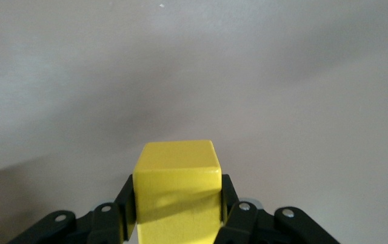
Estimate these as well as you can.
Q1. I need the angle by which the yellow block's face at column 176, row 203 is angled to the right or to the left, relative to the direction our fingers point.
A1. to the right by 2 deg

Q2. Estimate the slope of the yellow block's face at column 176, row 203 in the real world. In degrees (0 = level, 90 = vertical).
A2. 9 deg

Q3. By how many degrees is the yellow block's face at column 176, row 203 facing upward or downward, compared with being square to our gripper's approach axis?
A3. 0 deg

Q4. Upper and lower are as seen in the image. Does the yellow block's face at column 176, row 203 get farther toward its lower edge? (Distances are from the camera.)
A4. yes

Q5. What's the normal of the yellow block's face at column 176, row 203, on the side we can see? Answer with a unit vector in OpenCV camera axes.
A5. [0.04, 0.21, -0.98]

